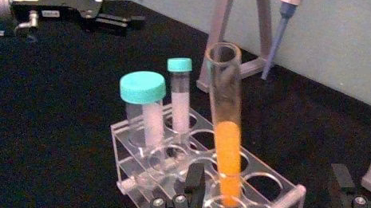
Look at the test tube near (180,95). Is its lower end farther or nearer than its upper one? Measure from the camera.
Farther
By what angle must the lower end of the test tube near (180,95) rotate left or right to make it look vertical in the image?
Turn it left by 1°
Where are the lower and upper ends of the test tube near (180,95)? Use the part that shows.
(181,133) and (180,58)
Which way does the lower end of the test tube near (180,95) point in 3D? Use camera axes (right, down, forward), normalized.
(0.02, 0.96, 0.26)
